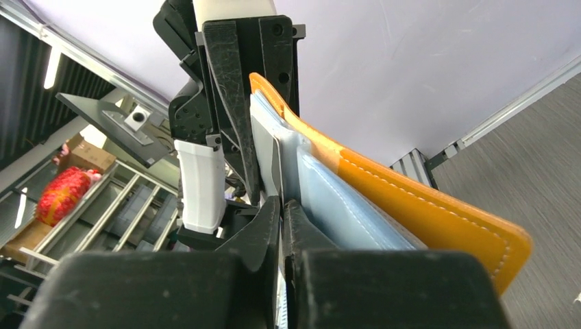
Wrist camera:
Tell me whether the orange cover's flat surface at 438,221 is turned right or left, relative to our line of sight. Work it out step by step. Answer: Normal (right, down, forward): x=-0.76, y=0.23, z=-0.60
Result: Left.
